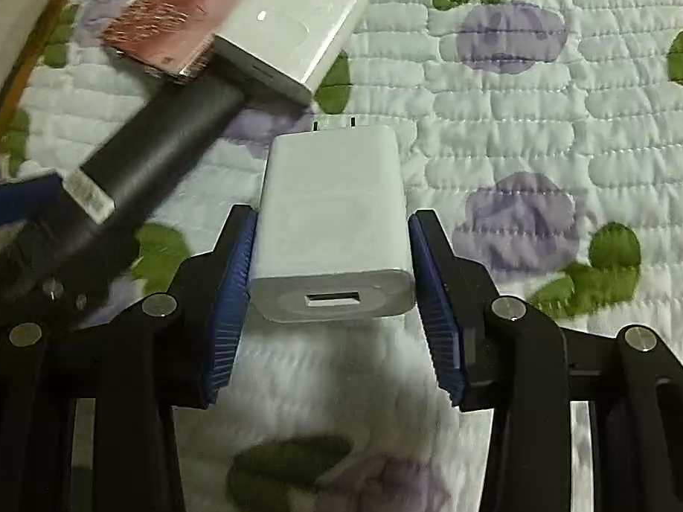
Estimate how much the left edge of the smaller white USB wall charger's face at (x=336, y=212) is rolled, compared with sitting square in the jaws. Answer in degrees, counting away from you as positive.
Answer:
7
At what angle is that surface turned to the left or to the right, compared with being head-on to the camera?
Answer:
8 degrees to the left.
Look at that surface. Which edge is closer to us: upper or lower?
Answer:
The lower edge.
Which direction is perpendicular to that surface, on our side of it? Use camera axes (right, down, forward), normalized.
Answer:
x=-0.11, y=-0.52, z=-0.85
